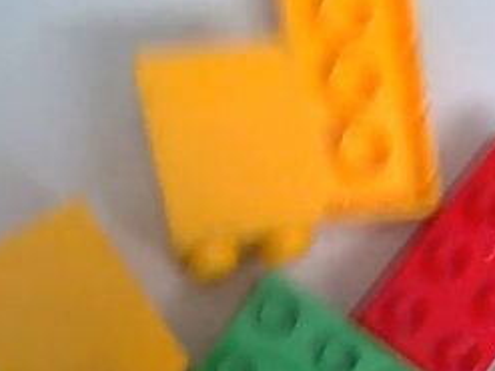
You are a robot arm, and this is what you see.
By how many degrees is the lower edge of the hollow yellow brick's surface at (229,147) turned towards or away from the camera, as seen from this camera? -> 16° towards the camera
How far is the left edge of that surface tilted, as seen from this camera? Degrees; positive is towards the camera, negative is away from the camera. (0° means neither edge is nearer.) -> 6
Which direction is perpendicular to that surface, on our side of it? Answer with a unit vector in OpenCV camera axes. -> [0.12, -0.23, -0.97]
